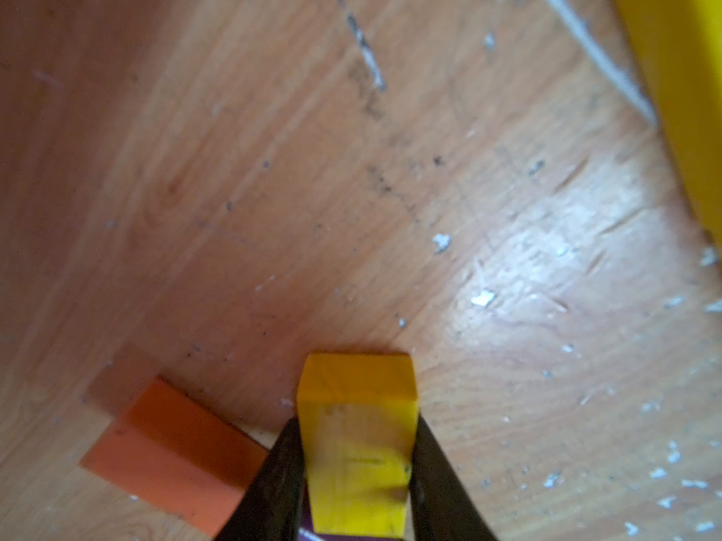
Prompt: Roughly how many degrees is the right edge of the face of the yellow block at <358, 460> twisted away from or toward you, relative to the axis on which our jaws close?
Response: 3° toward.

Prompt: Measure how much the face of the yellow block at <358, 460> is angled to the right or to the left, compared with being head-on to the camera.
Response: 5° left.

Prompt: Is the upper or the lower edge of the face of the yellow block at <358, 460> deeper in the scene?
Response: Lower.

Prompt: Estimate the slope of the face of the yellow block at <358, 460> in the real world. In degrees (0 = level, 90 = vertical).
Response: 1°.

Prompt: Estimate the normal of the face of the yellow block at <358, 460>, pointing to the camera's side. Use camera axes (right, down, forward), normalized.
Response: [-0.04, 0.45, -0.89]

